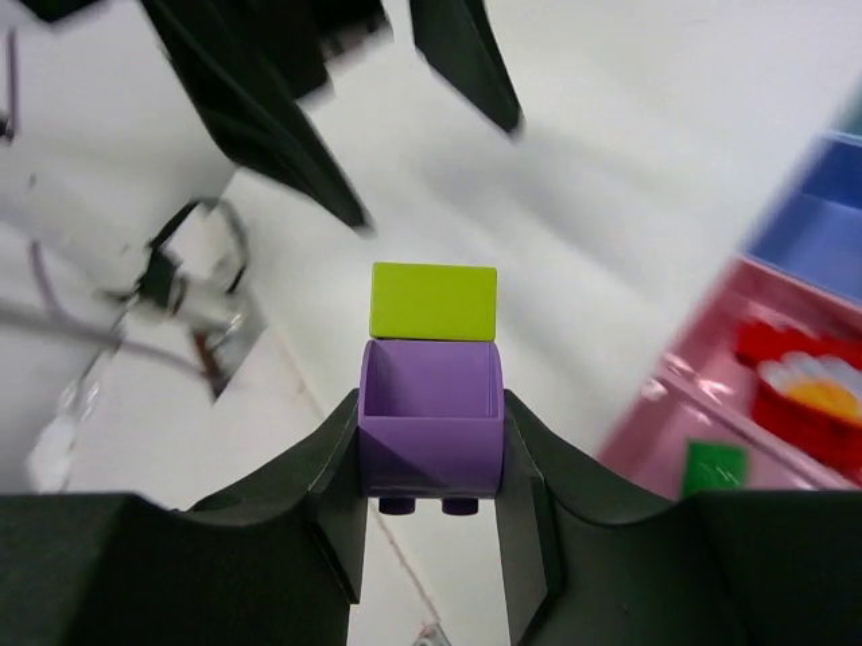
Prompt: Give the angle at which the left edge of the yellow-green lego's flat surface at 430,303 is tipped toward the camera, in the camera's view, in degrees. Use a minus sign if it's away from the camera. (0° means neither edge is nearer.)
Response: 2

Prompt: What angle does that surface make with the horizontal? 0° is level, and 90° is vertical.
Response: 41 degrees

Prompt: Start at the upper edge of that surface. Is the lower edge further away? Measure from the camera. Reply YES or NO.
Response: NO

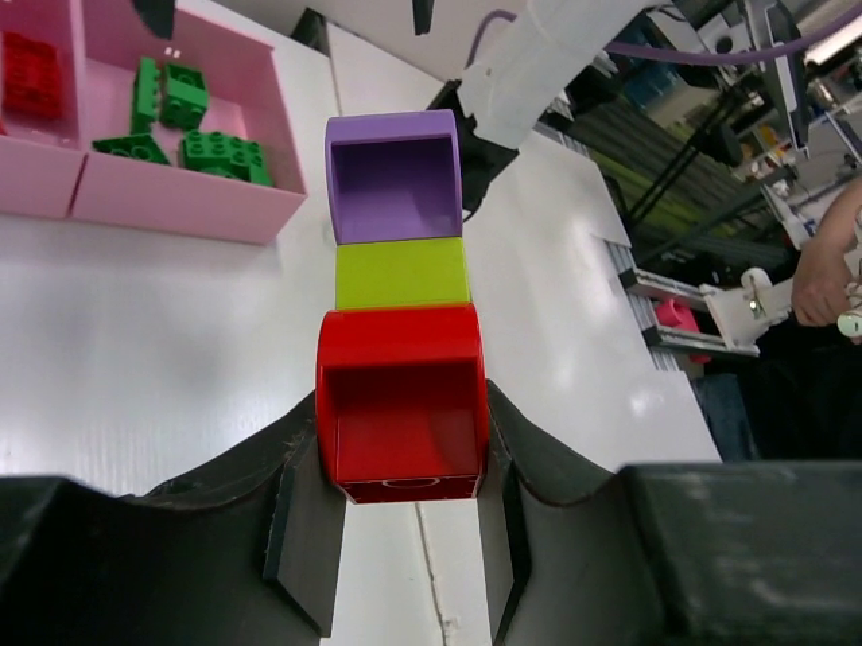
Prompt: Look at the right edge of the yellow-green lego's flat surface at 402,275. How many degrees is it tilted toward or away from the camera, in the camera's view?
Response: Toward the camera by 3 degrees

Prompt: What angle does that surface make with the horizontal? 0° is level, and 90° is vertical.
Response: 39 degrees

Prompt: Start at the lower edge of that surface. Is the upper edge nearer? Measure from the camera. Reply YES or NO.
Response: NO

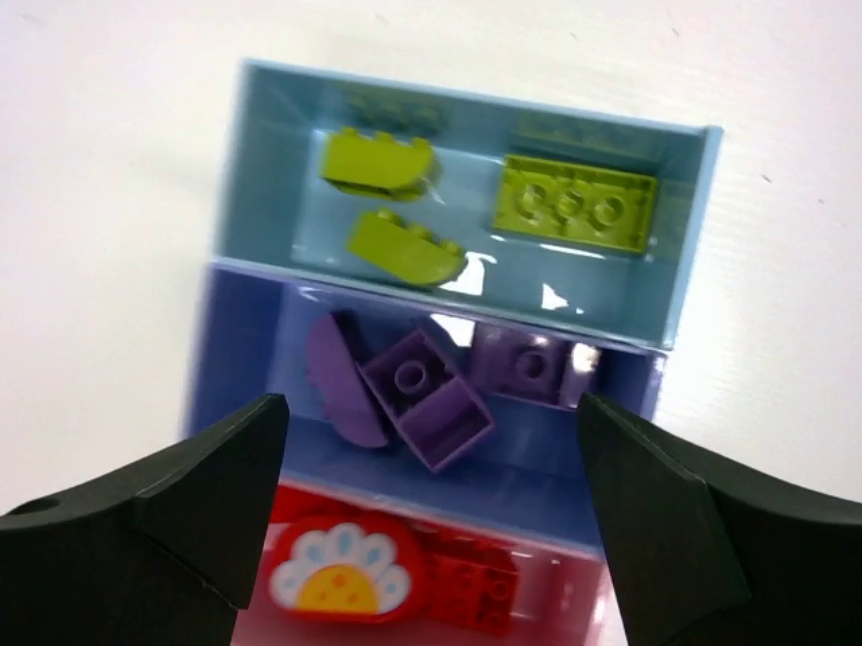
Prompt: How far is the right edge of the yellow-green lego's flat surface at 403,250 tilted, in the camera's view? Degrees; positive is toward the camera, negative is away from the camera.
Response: 12

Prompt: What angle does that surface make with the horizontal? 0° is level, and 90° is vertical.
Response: 1 degree

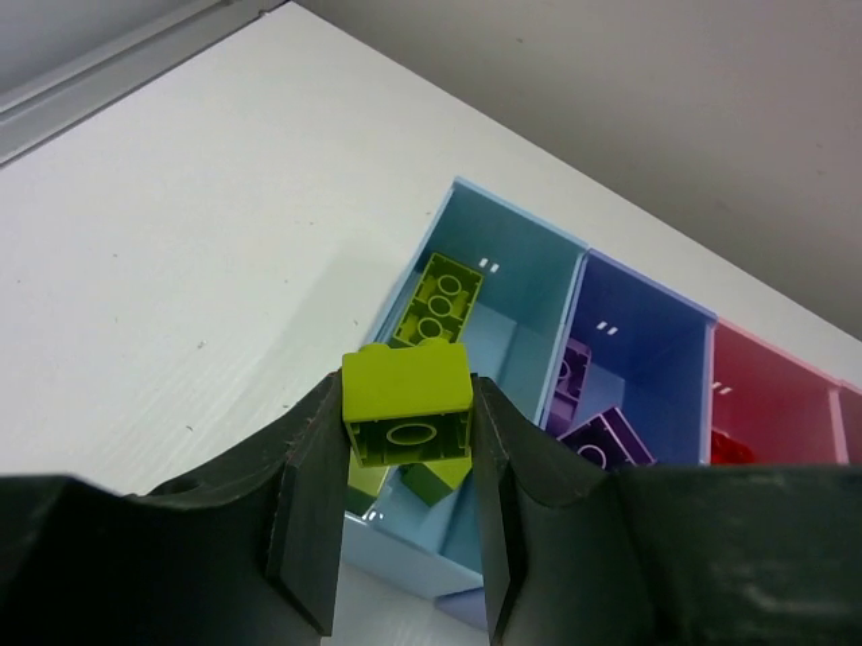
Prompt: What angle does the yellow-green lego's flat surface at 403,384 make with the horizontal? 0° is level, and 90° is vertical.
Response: 19 degrees

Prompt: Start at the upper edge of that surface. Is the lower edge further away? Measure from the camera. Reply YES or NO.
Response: NO

